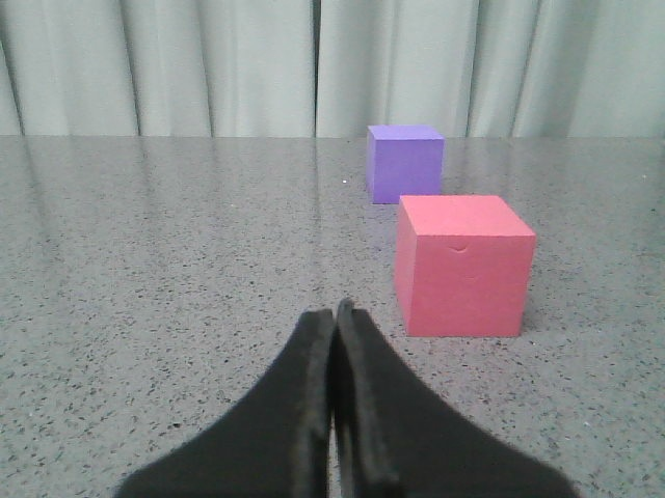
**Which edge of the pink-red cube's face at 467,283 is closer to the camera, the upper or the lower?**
upper

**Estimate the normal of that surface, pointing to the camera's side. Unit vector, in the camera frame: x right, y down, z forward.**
(0.00, 0.45, -0.89)

